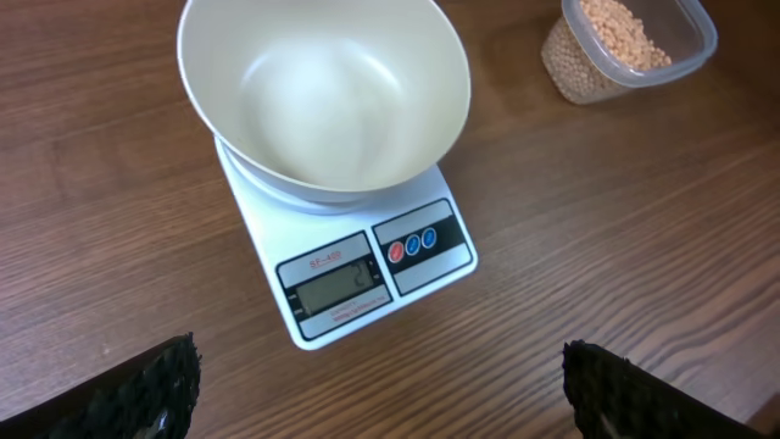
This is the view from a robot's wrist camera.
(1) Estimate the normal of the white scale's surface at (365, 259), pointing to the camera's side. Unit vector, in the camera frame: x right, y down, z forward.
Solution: (0.31, -0.19, -0.93)
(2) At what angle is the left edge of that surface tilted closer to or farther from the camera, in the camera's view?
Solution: 15 deg closer
